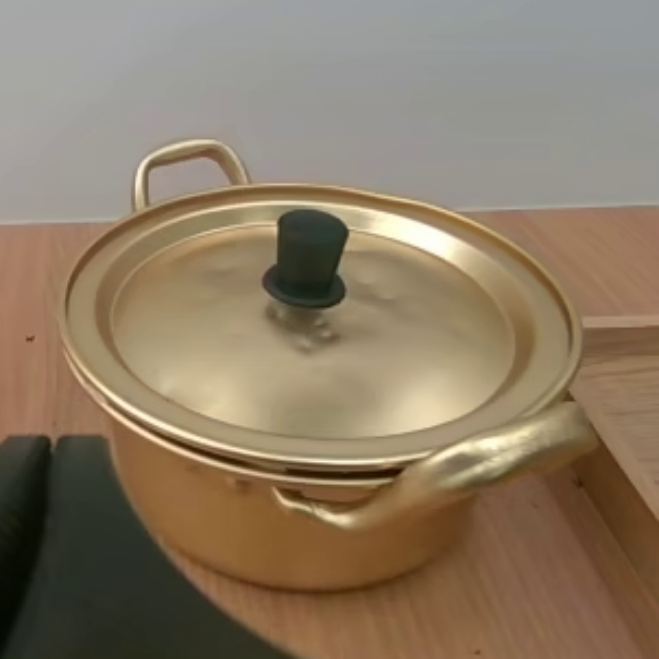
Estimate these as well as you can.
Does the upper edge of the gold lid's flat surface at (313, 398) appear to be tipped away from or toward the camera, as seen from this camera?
Away from the camera
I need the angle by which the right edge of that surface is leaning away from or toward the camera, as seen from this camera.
Away from the camera by 6°
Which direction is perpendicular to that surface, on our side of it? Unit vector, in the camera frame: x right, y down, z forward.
[0.07, -0.83, -0.55]
